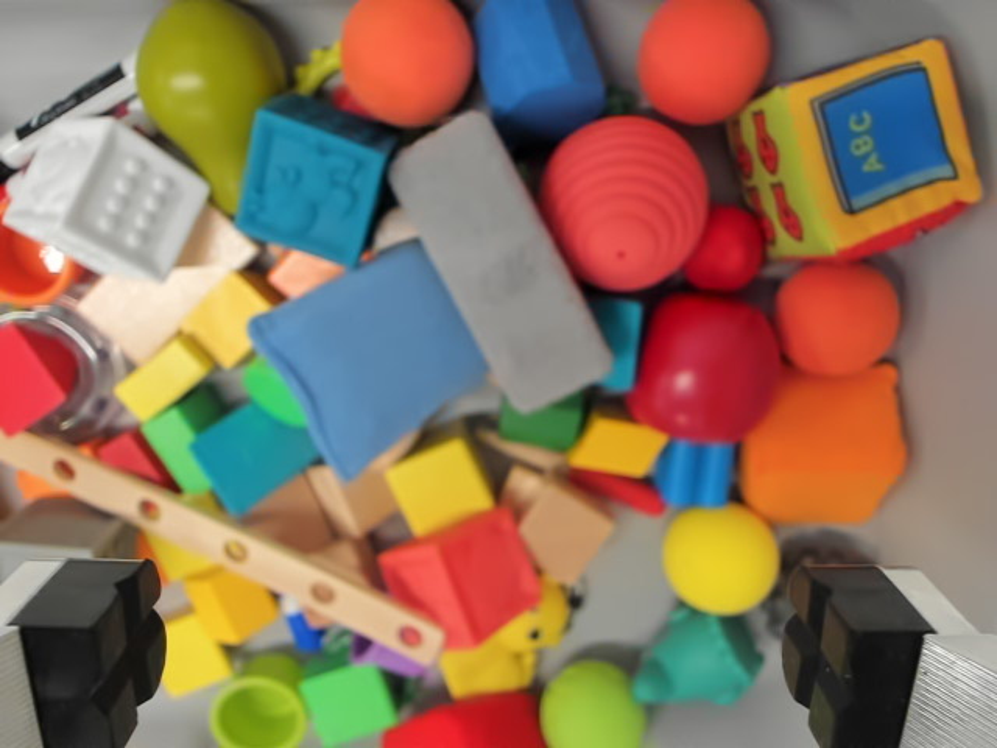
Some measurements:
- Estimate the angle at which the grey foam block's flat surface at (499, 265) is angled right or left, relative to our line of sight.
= 13 degrees left.
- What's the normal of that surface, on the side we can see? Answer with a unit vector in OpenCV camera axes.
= (-0.23, 0.25, -0.94)
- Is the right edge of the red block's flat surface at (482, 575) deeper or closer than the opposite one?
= Deeper.
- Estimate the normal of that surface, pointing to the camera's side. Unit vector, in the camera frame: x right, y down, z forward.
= (0.58, -0.29, -0.76)
